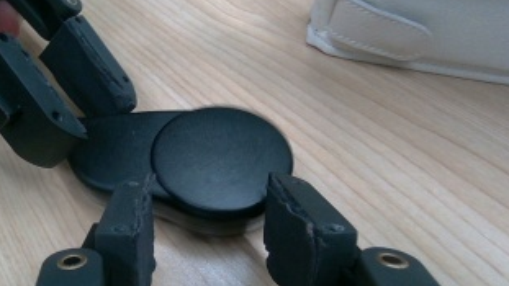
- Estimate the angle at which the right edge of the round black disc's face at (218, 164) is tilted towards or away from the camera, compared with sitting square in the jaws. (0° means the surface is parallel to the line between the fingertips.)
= towards the camera by 1°
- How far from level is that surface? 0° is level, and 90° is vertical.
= 3°
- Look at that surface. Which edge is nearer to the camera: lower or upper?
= the lower edge
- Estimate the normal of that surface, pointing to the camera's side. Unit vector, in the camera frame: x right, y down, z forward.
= (0.15, -0.63, -0.76)
